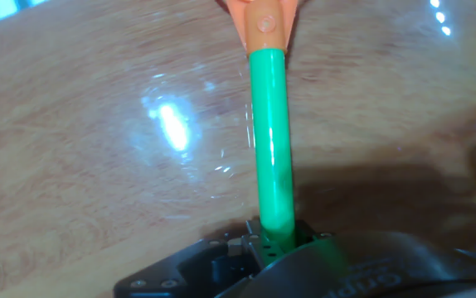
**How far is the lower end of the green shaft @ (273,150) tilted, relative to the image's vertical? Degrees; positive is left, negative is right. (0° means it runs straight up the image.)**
-4

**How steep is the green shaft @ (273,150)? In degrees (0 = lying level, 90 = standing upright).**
7°

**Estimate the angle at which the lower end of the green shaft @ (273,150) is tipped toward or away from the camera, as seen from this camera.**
6° toward the camera

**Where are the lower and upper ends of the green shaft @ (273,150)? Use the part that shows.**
(281,252) and (266,49)

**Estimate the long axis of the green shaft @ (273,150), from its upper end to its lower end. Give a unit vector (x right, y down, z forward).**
x=0.07, y=0.99, z=-0.11

